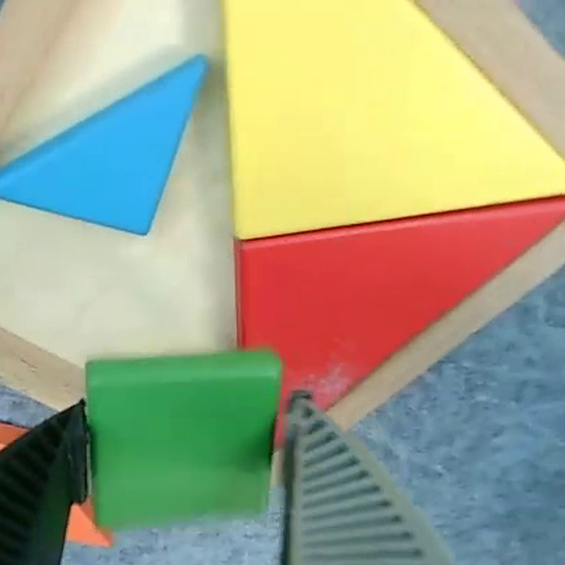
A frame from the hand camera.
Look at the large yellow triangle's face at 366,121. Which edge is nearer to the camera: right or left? Left.
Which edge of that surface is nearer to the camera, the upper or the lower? Upper.
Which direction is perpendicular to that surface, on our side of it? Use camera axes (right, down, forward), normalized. (0.20, 0.52, -0.83)
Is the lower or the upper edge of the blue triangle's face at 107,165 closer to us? Upper.
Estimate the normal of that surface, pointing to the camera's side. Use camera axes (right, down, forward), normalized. (0.20, 0.51, -0.83)
